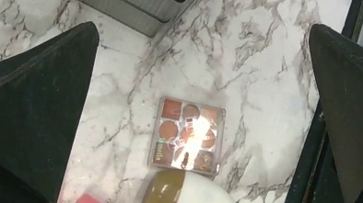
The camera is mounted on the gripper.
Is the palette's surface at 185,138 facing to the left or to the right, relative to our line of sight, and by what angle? To the right by 16°.
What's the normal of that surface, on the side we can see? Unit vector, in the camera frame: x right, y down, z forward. x=0.27, y=-0.14, z=-0.95
